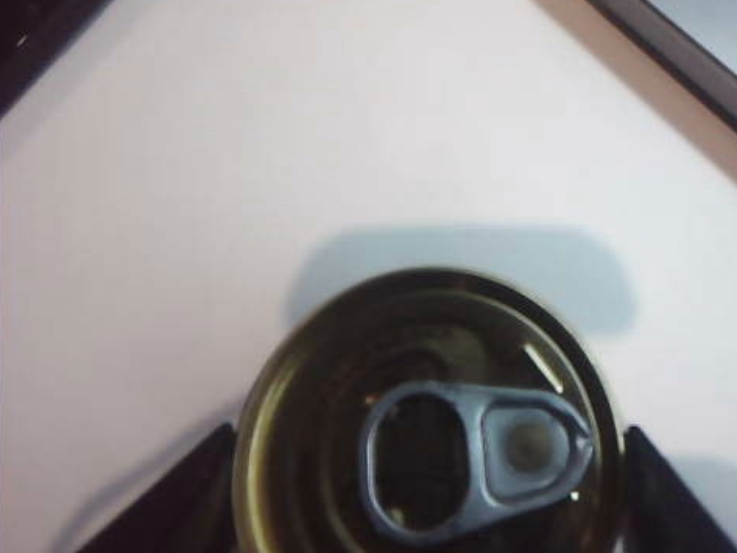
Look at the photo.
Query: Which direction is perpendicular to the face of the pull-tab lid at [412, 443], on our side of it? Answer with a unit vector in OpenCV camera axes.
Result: (-0.21, -0.19, -0.96)
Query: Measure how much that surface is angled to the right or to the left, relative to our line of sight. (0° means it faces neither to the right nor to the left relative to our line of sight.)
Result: 9° left
